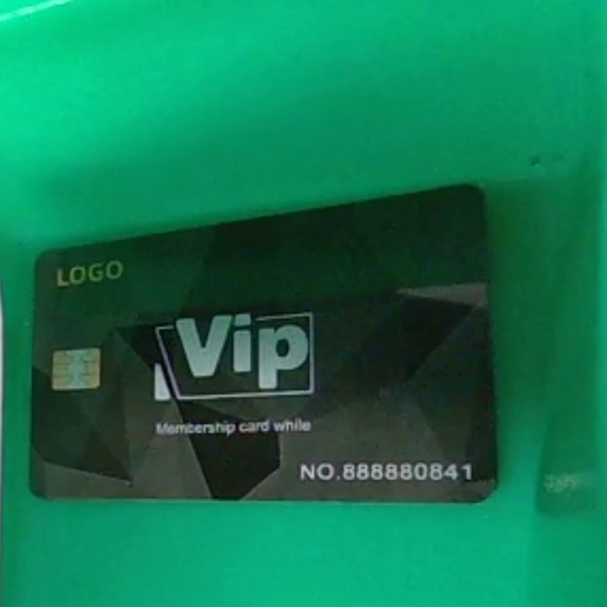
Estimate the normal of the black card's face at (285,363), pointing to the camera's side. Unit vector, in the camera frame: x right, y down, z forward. x=-0.20, y=-0.21, z=-0.96
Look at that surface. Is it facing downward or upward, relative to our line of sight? upward
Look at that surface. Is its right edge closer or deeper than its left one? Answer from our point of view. closer
